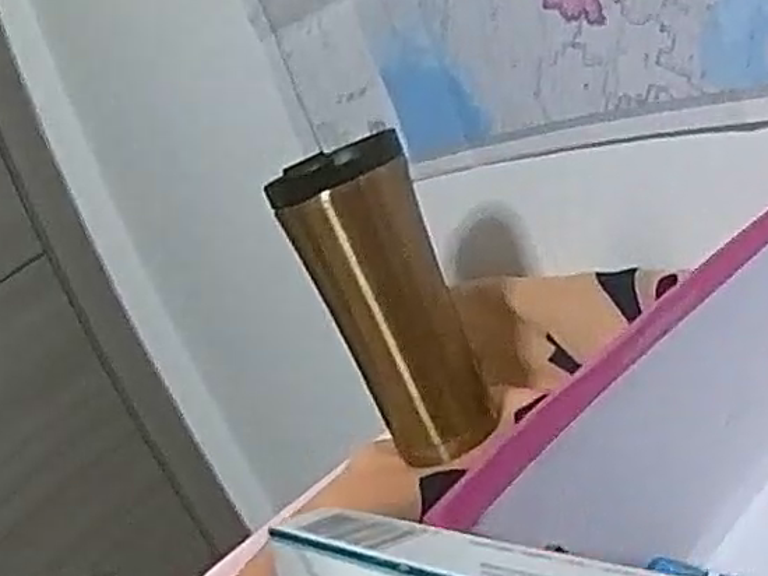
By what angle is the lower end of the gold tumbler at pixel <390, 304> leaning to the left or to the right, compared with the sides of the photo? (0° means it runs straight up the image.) 25 degrees right.
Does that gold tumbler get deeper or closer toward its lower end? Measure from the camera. Deeper.
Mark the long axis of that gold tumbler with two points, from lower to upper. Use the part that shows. <462, 456> and <321, 151>
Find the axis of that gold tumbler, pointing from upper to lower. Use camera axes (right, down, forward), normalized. [0.41, 0.87, 0.27]
